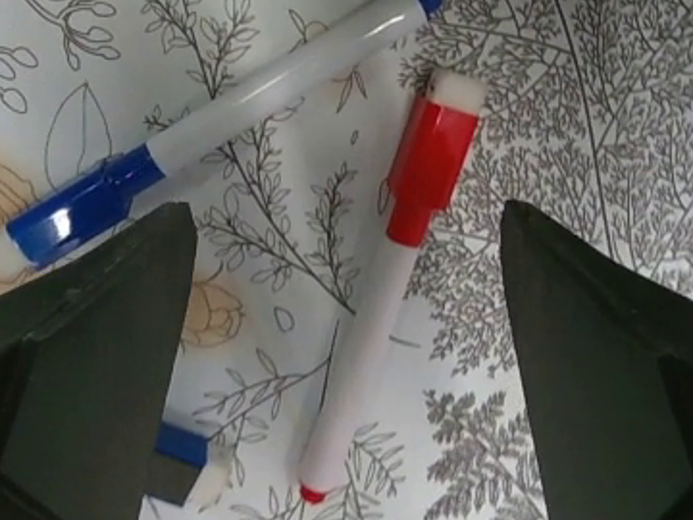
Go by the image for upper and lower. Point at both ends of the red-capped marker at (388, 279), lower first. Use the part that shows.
(310, 503) and (458, 74)
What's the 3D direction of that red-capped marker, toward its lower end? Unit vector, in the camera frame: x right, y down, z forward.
x=-0.29, y=0.87, z=0.41
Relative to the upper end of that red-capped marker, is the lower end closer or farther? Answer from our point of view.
Farther
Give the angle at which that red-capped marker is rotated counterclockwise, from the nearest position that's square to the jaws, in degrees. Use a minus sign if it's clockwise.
-20
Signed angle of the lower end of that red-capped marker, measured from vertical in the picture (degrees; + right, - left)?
-19
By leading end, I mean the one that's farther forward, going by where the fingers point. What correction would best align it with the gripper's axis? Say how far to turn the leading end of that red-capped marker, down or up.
Turn it down by 55 degrees
